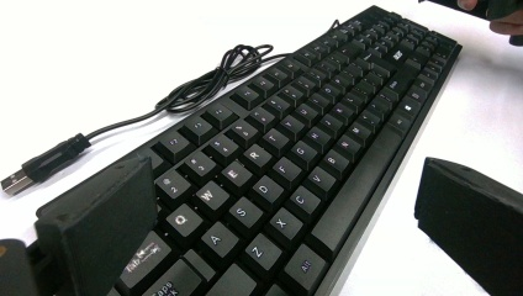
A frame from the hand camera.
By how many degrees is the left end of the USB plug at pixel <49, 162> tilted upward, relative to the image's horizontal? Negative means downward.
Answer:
-32
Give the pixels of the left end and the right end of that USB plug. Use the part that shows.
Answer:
<4, 190> and <86, 138>
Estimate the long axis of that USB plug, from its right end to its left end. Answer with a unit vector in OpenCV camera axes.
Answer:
[-0.60, 0.61, -0.51]
